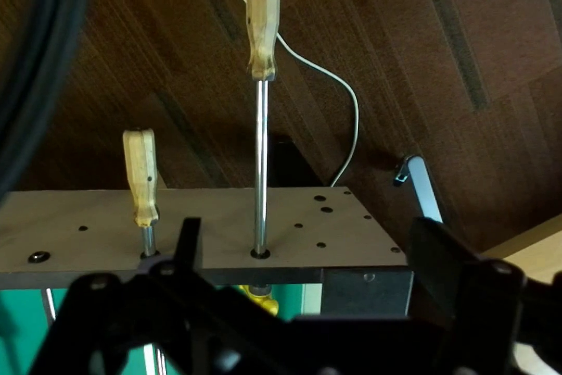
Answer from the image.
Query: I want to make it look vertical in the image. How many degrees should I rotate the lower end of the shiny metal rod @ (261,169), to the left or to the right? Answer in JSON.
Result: {"turn": "right", "degrees": 1}
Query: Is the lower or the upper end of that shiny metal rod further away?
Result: lower
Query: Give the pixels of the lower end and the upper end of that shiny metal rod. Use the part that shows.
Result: (260,254) and (262,80)
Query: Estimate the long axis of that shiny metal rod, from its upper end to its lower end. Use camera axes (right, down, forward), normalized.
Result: x=-0.03, y=0.93, z=0.38
